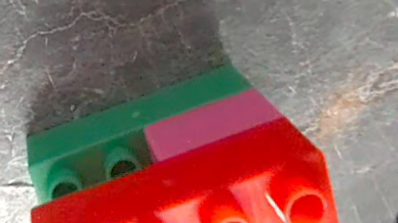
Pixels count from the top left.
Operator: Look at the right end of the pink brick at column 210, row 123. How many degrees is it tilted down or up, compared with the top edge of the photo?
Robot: 21° up
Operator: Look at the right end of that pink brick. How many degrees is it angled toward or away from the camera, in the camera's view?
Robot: 12° away
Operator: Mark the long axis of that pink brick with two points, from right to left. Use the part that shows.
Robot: column 275, row 99 and column 148, row 146
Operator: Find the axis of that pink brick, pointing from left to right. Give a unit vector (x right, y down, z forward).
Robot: (0.92, -0.34, 0.19)
